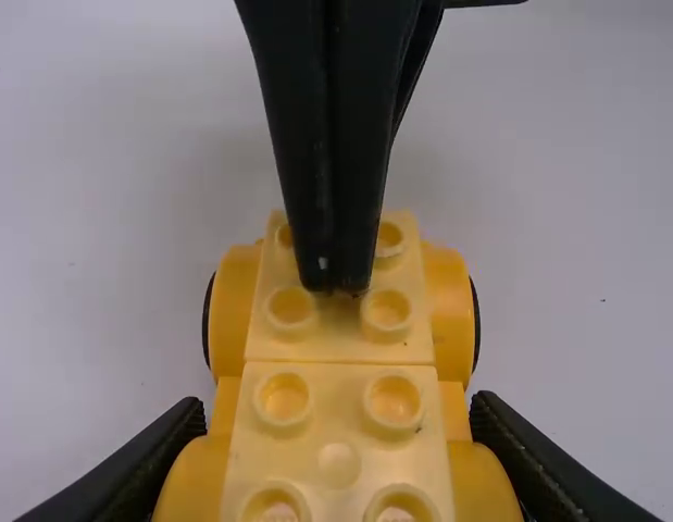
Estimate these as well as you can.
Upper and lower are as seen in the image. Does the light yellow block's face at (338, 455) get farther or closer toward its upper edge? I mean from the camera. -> farther
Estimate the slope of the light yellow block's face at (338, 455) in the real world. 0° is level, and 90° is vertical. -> 2 degrees
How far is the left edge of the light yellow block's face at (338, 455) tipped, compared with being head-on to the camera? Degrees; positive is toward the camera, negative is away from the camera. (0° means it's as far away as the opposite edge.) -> 1
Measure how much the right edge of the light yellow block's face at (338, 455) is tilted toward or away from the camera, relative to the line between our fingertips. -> 1 degree away from the camera
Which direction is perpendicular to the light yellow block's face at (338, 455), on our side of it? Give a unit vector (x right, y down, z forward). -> [0.01, -0.62, -0.79]
